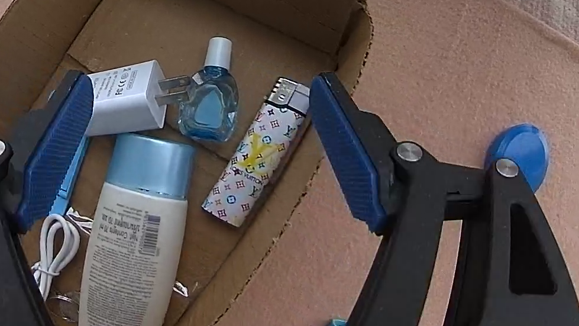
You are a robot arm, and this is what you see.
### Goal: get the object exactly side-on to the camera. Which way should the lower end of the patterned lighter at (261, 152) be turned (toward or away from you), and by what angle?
Turn it away from me by 1°.

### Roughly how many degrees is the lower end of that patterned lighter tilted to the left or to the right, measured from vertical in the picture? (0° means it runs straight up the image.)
Left by 30°.

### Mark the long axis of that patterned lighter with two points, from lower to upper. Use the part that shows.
(220, 219) and (299, 83)

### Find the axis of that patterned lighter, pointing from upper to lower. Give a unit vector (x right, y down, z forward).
x=-0.46, y=0.89, z=-0.03

